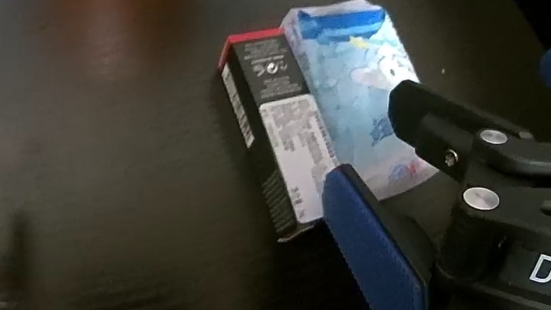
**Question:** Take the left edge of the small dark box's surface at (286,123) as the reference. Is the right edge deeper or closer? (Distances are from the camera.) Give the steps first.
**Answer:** Normal (right, down, forward): (0.29, -0.35, -0.89)
Result: Deeper.

